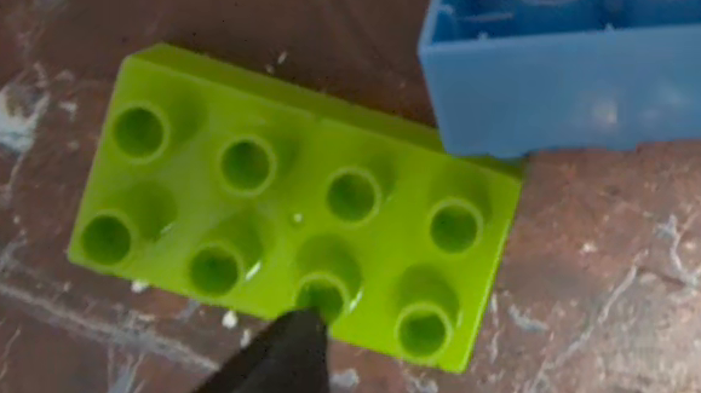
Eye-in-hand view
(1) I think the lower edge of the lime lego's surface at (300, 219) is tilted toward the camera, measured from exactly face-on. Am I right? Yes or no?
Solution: no
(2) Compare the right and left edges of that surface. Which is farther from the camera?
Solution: left
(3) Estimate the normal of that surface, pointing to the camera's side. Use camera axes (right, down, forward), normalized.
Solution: (-0.29, 0.34, -0.90)
